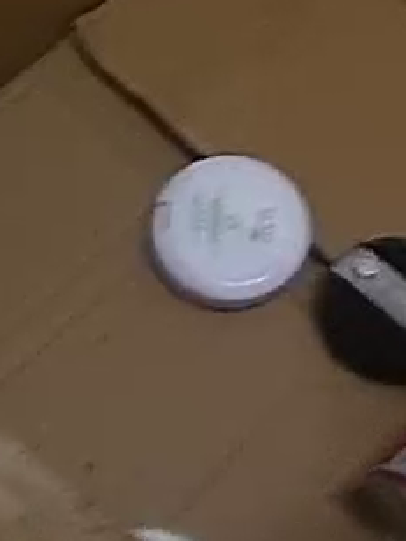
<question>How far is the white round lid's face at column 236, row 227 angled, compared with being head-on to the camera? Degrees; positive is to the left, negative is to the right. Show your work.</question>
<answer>Normal (right, down, forward): (0.10, -0.25, -0.96)
Result: -7</answer>
